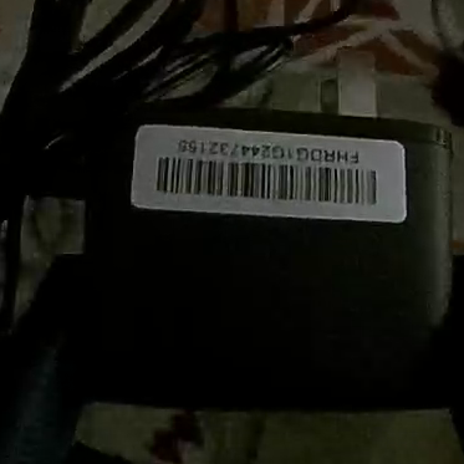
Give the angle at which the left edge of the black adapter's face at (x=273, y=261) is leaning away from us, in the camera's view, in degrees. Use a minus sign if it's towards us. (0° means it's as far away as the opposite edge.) -6
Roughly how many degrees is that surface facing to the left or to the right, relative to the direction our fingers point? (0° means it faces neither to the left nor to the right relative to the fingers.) 6 degrees right
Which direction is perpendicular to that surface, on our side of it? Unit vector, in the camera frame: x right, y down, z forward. [0.06, -0.03, -1.00]
